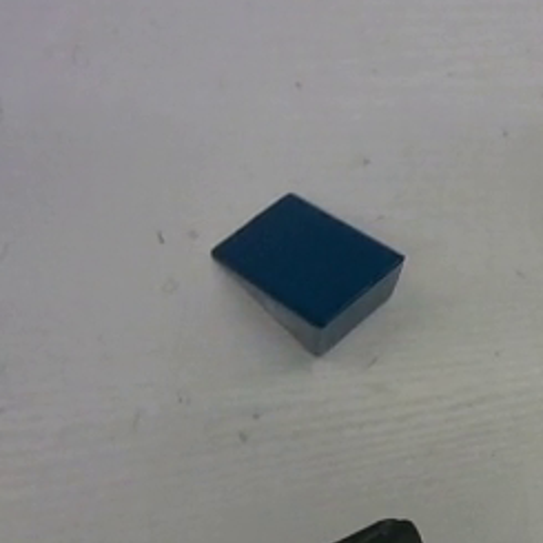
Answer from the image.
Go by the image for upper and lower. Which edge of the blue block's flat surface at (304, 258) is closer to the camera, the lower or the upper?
the lower edge
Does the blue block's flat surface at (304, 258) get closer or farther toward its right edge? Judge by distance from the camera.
closer
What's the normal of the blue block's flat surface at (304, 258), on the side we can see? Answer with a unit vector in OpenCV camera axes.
x=-0.44, y=-0.71, z=-0.55
